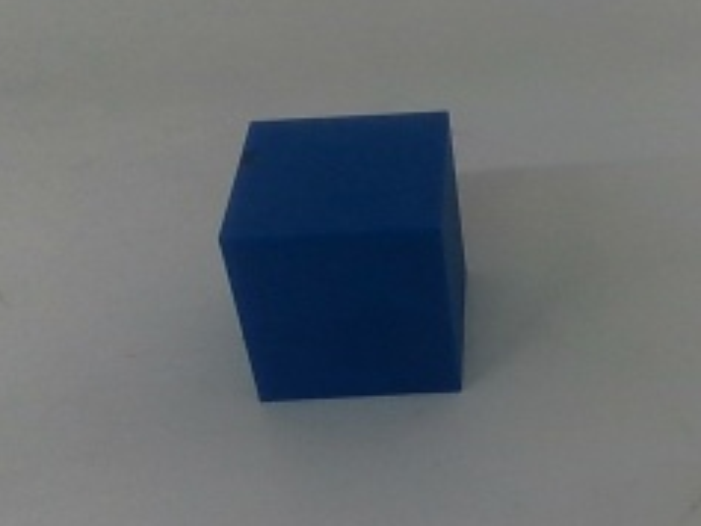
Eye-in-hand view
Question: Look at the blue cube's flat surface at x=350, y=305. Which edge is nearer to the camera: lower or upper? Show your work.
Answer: Normal (right, down, forward): [-0.05, 0.63, -0.77]
Result: The upper edge.

